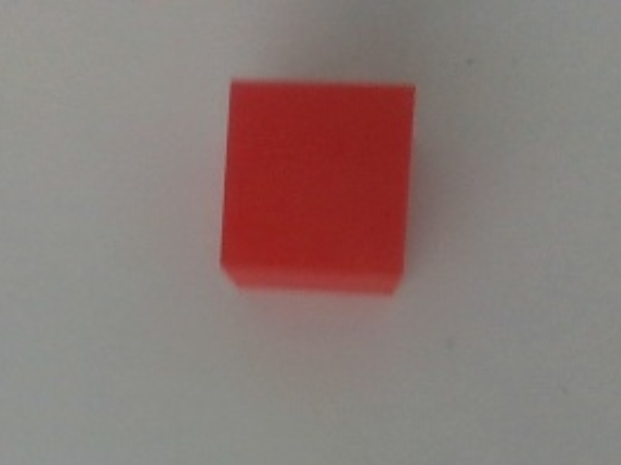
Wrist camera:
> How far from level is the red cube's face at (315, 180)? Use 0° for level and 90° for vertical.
3°
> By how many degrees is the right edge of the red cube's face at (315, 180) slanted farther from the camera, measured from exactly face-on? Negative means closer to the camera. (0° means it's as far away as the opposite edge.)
-1
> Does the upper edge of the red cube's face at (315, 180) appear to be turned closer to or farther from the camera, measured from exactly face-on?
Farther from the camera
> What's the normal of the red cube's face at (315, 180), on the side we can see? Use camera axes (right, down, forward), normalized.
[-0.03, -0.14, -0.99]
